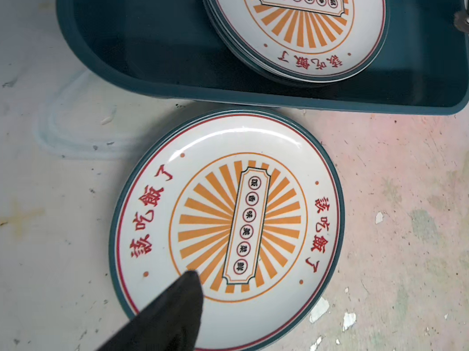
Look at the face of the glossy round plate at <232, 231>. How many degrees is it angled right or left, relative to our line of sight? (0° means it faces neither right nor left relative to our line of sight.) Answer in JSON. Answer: {"direction": "right", "degrees": 10}
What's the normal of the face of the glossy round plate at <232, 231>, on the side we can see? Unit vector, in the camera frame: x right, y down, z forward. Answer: x=0.17, y=-0.01, z=-0.99
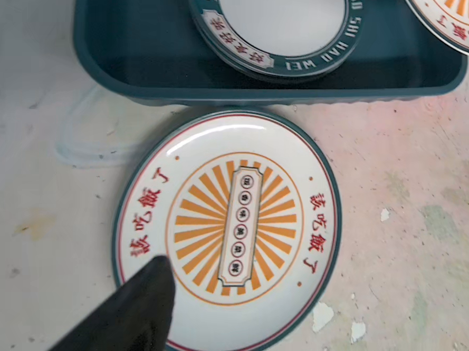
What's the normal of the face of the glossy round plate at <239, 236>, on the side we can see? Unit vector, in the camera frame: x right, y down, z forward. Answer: x=0.08, y=-0.12, z=-0.99
